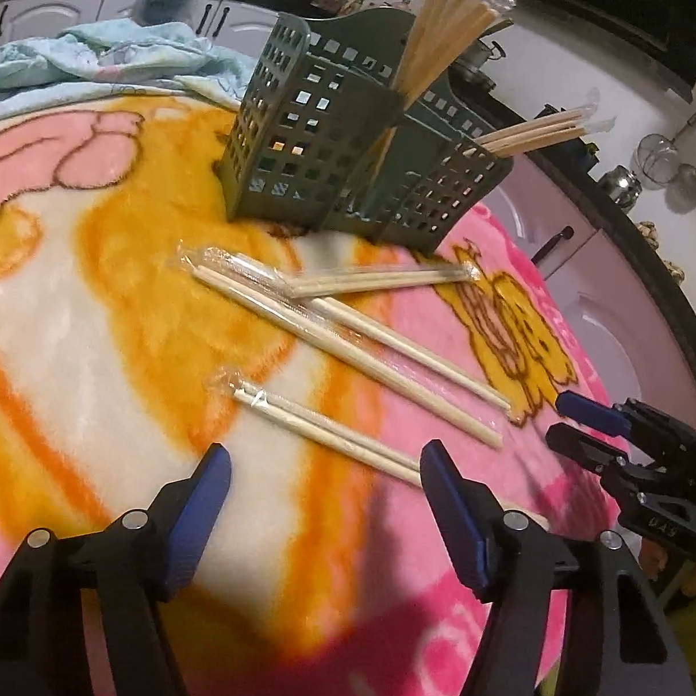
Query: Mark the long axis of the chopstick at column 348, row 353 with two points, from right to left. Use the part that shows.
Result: column 502, row 444 and column 191, row 266
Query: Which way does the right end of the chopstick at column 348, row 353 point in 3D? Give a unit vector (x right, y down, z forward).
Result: (0.85, 0.49, 0.22)
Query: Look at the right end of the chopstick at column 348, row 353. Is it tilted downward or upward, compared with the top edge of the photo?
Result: Down.
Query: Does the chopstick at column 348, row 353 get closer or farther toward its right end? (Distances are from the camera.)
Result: Farther.
